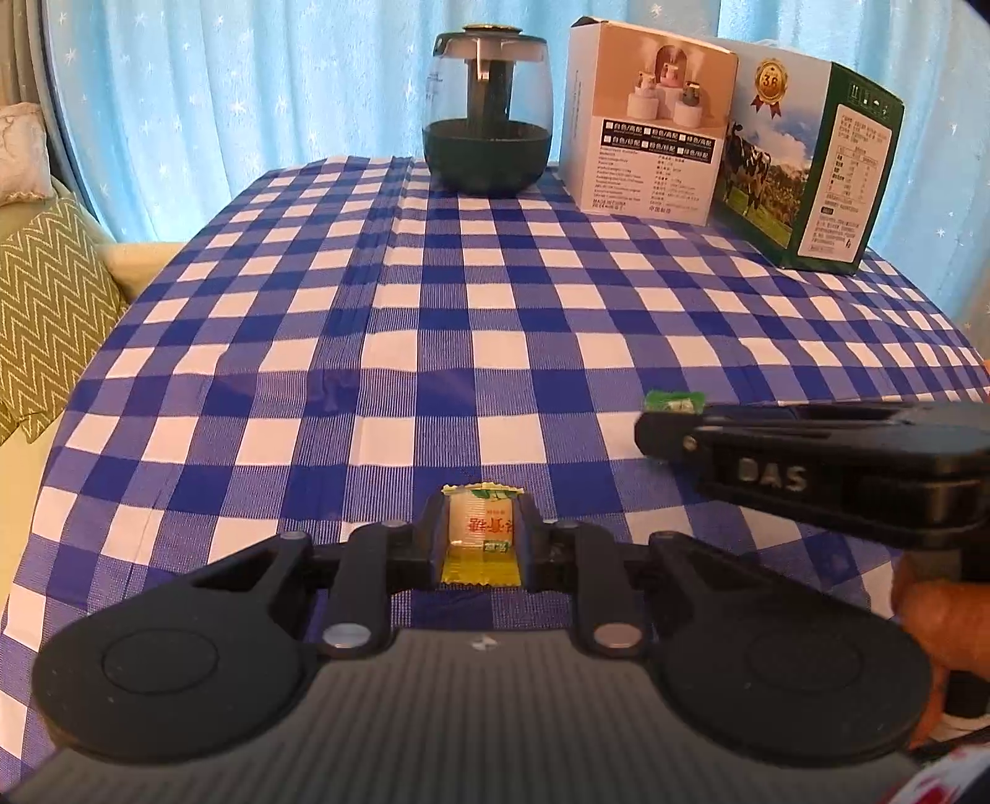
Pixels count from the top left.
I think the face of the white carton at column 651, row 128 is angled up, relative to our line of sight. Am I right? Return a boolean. False
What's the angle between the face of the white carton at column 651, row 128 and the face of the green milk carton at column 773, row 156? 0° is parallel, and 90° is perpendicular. 80°
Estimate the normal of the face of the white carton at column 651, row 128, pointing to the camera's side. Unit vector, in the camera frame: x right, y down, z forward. (0.01, 0.68, -0.73)
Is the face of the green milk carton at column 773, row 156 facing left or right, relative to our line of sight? Left
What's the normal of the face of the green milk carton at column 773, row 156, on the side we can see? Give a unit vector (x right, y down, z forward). (-0.98, 0.12, -0.16)
